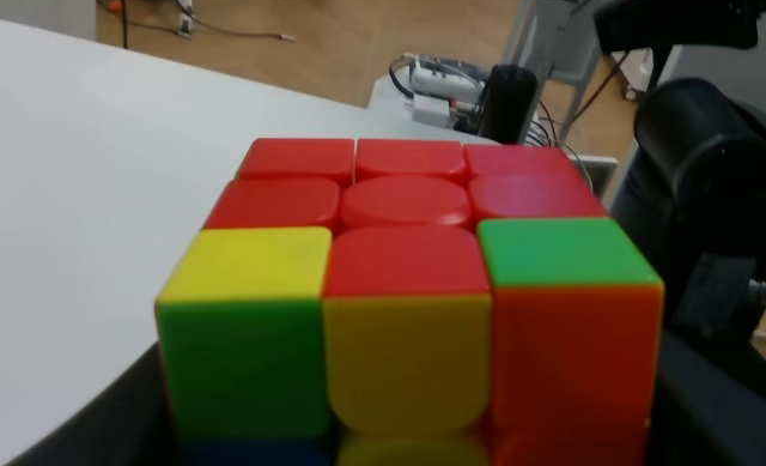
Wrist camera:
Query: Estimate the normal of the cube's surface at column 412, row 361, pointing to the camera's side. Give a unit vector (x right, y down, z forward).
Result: [0.01, 0.44, -0.90]
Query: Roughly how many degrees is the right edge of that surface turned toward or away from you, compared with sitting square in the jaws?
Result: 0°.
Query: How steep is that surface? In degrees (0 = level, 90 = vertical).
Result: 79°.
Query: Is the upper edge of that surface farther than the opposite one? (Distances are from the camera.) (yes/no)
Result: No.
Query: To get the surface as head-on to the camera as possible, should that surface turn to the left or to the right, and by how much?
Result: Turn it 3° to the left.
